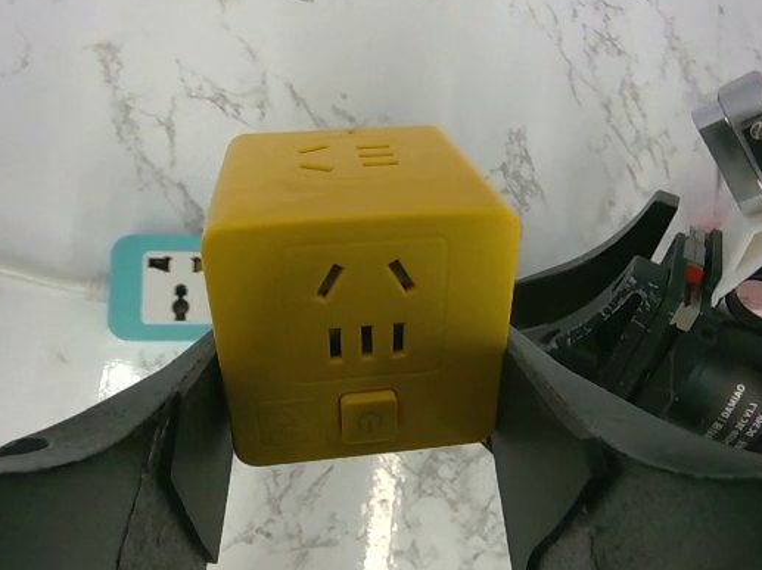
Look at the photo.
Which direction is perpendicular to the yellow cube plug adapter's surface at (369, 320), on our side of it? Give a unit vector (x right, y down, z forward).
[0.14, 0.44, -0.89]
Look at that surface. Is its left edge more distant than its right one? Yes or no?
No.
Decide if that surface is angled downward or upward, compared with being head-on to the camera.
Down.
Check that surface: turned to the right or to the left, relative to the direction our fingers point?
Right.
